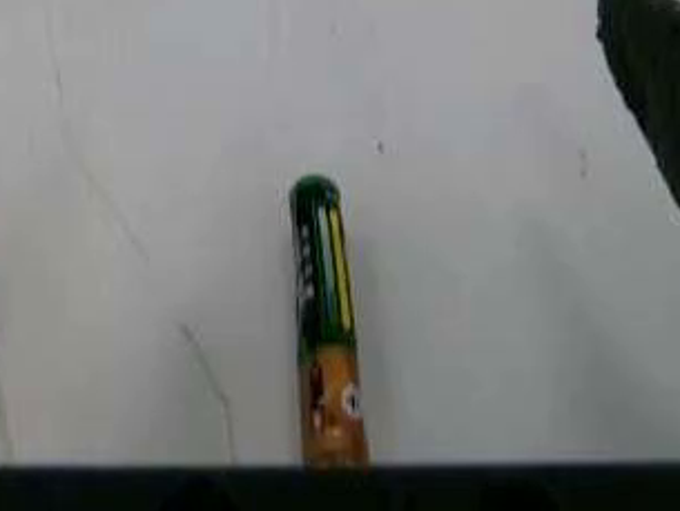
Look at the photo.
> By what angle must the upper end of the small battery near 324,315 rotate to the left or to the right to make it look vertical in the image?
Turn it to the right by 5 degrees
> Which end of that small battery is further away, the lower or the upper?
The upper end
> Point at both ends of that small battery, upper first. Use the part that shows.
311,176 and 339,468
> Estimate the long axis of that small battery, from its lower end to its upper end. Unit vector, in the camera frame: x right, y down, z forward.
x=-0.11, y=-0.81, z=0.58
